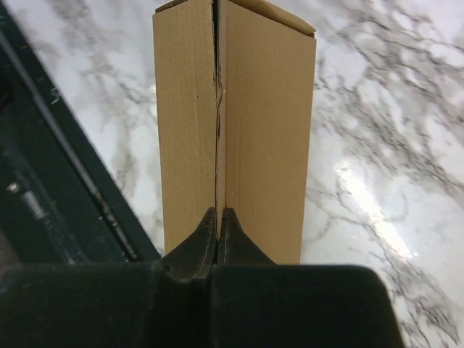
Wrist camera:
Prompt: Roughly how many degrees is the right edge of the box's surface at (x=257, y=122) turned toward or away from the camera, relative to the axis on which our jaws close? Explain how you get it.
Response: Normal (right, down, forward): x=0.61, y=0.18, z=-0.77
Line between the fingertips: x=1.00, y=-0.01, z=-0.01
Result: 38 deg away.

